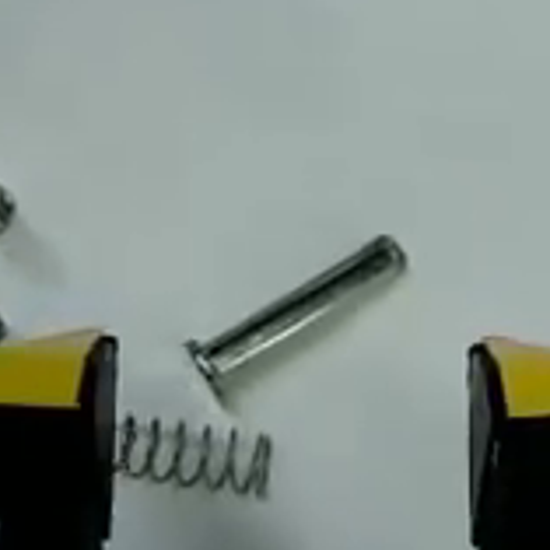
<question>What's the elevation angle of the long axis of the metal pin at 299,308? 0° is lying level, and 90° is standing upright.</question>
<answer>6 degrees</answer>
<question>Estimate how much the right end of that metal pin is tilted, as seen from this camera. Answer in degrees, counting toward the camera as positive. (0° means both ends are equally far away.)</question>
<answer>-4</answer>
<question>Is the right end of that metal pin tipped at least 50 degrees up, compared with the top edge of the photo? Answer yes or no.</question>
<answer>no</answer>
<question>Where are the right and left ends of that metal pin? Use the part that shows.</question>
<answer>399,244 and 196,369</answer>
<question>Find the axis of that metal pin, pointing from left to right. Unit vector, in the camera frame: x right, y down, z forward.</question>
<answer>(0.85, -0.53, 0.06)</answer>
